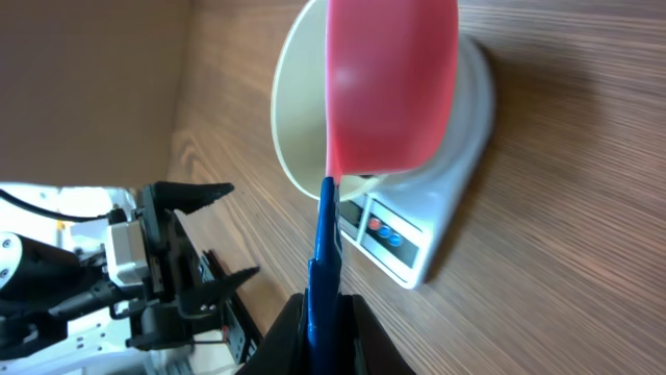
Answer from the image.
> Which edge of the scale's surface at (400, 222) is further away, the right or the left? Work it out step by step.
Normal (right, down, forward): (-0.79, 0.07, -0.61)
Result: the left edge
